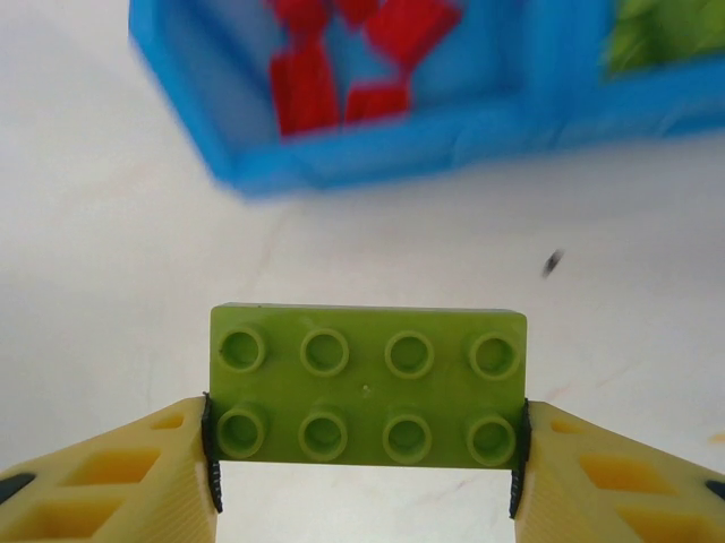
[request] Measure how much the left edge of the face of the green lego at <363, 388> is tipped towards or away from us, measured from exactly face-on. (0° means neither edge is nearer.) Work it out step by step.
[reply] Normal (right, down, forward): [-0.05, -0.05, -1.00]
Result: Away from us by 3°
